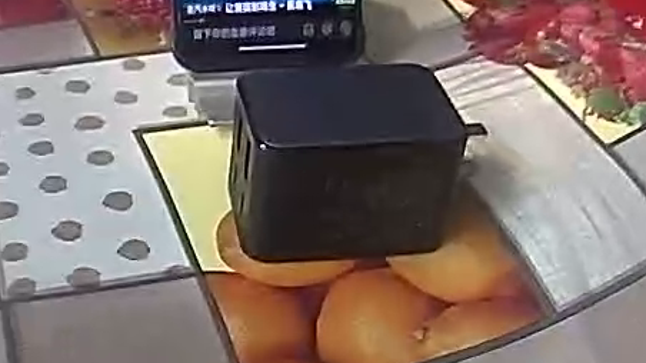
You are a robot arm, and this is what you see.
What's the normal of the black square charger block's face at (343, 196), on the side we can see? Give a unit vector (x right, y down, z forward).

(0.26, 0.52, -0.81)

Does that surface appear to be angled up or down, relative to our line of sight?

Down

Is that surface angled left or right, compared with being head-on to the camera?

Right

